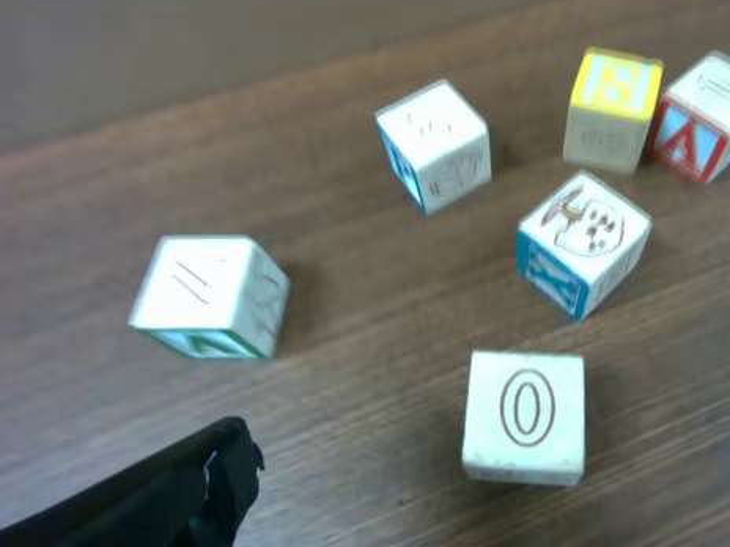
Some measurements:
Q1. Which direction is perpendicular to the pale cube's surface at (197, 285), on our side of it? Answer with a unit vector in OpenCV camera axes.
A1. (-0.28, -0.37, -0.89)

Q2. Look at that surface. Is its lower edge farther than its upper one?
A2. no

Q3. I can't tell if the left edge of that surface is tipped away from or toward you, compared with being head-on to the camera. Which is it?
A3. away from me

